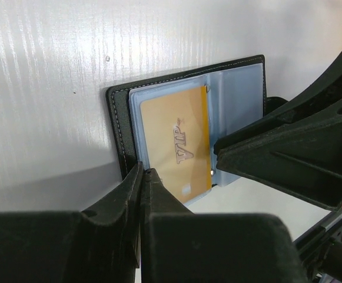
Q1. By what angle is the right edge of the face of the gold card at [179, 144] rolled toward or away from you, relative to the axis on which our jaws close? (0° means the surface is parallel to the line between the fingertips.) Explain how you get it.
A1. Normal (right, down, forward): [0.59, 0.21, -0.78]
Line between the fingertips: [1.00, 0.00, 0.06]
Result: 33 deg away

